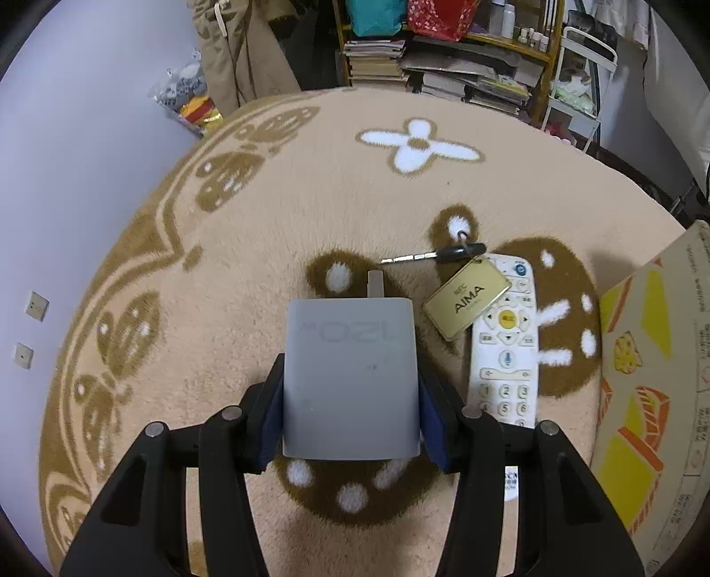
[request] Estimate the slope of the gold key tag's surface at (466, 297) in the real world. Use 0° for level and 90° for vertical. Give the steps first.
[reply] Normal (right, down, forward): [-0.53, -0.34, -0.78]
Up: [-0.10, -0.44, -0.89]
Result: 26°
